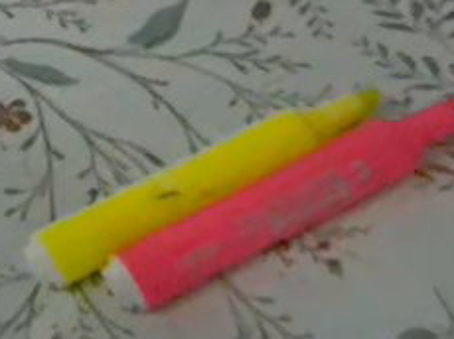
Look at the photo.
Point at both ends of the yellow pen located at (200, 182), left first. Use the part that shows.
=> (34, 264) and (378, 93)
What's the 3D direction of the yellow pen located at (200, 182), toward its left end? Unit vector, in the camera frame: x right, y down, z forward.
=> (-0.82, 0.50, -0.28)
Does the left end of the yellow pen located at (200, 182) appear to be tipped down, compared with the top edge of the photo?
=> yes
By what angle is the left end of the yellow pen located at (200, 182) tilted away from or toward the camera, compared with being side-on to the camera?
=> toward by 15 degrees
